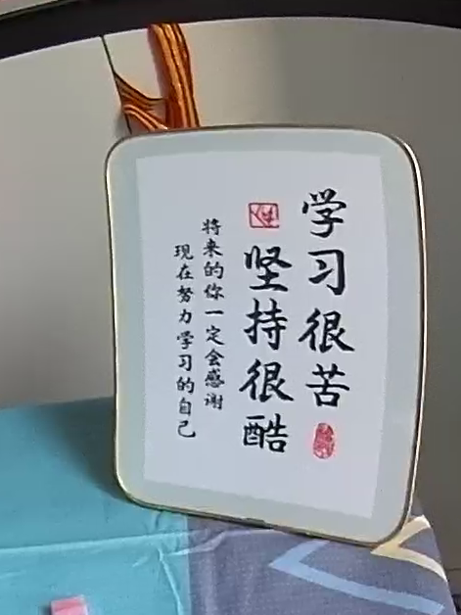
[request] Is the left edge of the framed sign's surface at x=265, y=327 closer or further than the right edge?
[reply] further
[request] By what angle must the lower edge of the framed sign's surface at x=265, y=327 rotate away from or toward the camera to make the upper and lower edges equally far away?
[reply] 0°
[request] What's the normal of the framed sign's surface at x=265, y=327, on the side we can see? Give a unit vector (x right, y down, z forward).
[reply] x=-0.23, y=-0.03, z=-0.97
